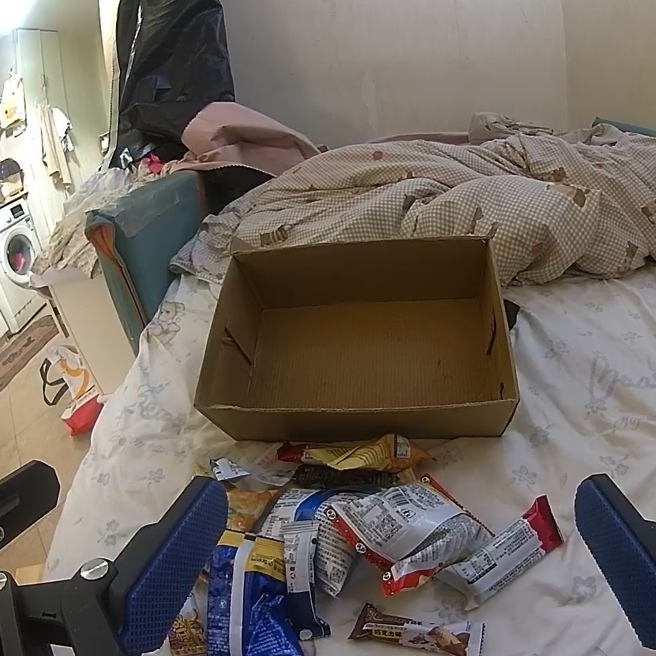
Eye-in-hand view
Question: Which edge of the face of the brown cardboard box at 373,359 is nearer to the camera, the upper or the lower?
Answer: the lower edge

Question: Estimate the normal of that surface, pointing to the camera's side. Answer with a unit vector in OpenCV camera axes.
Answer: x=-0.21, y=-0.56, z=-0.80

